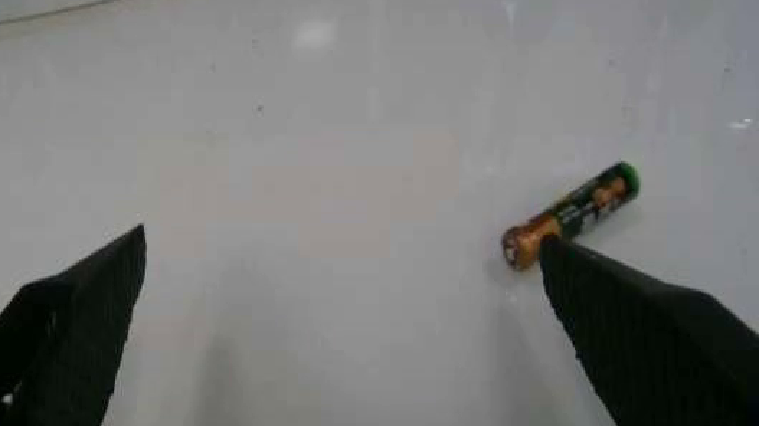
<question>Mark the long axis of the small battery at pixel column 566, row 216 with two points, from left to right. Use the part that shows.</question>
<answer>column 503, row 254 and column 637, row 173</answer>
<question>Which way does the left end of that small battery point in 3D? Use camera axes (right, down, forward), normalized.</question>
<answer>x=-0.87, y=0.37, z=-0.32</answer>
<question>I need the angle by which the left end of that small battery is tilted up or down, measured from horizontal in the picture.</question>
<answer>Down by 31°</answer>
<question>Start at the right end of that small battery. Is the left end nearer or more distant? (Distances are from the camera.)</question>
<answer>Nearer</answer>
